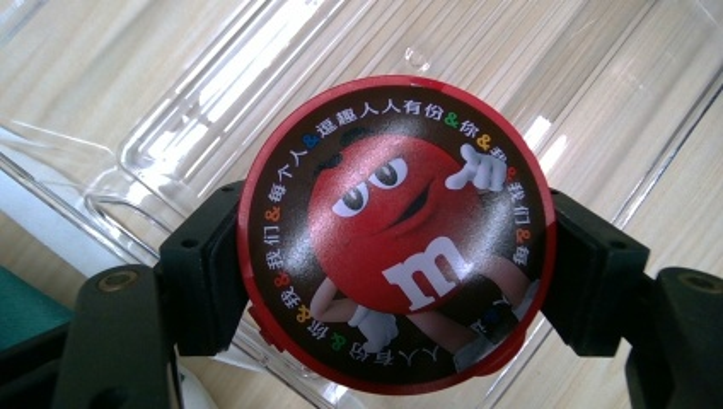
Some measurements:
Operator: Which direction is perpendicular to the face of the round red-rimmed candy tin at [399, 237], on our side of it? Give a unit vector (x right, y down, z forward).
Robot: [-0.02, 0.00, -1.00]
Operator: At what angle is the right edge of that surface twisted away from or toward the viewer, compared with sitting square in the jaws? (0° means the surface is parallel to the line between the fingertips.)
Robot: Toward by 1 deg.
